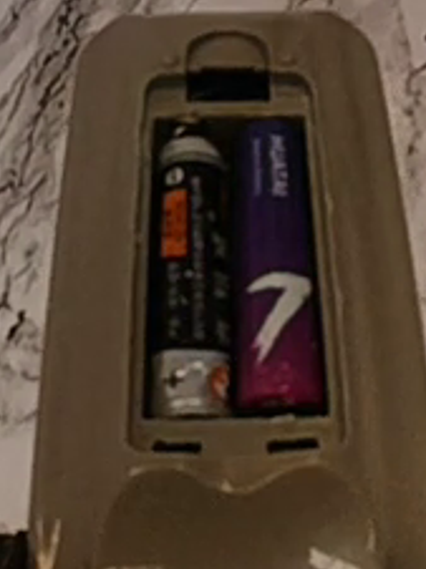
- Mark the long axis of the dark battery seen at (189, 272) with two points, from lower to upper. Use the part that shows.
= (190, 416) and (188, 127)
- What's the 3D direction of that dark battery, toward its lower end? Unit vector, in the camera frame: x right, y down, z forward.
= (0.02, 0.87, -0.49)
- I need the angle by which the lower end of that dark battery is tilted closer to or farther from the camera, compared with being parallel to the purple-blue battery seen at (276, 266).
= 0 degrees
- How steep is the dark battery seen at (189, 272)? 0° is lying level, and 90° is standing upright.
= 0 degrees
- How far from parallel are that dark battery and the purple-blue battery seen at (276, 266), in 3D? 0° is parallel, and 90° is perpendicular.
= 2 degrees
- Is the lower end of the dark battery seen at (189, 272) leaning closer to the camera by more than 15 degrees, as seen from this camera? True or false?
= true
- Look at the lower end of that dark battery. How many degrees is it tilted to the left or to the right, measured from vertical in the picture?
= 0 degrees
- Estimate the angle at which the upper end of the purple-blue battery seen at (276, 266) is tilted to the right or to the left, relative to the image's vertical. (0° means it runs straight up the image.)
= 2 degrees left
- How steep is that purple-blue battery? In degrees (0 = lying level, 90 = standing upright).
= 1 degree
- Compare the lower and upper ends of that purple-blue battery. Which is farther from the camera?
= upper
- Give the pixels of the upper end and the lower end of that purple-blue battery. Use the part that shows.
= (271, 120) and (280, 413)
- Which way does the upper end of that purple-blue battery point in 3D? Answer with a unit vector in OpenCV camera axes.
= (0.01, -0.87, 0.49)
